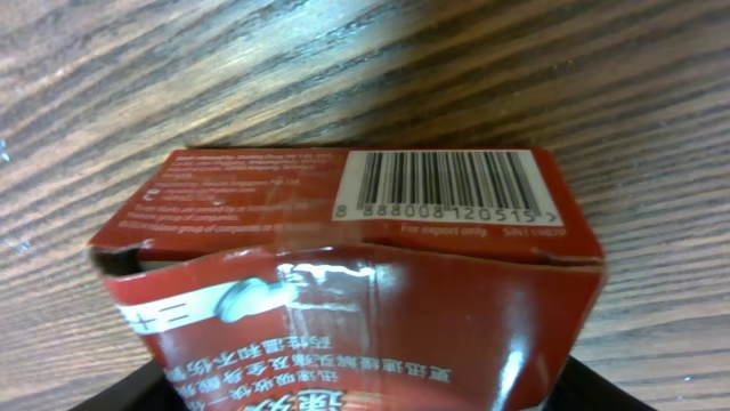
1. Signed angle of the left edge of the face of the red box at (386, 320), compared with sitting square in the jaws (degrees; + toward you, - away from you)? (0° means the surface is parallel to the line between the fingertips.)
-5
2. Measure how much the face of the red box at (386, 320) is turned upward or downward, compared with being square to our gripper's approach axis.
4° downward
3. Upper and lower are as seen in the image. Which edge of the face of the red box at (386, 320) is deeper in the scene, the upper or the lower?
The lower edge
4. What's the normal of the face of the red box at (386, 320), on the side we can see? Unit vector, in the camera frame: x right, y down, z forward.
x=-0.08, y=0.48, z=-0.88
